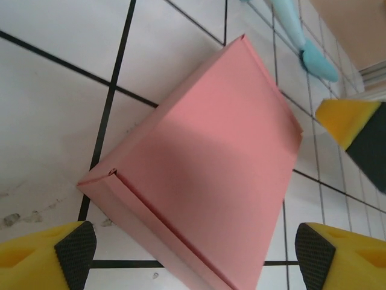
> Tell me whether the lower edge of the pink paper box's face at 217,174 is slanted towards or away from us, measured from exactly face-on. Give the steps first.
Normal (right, down, forward): x=0.64, y=-0.21, z=-0.74
Result: towards
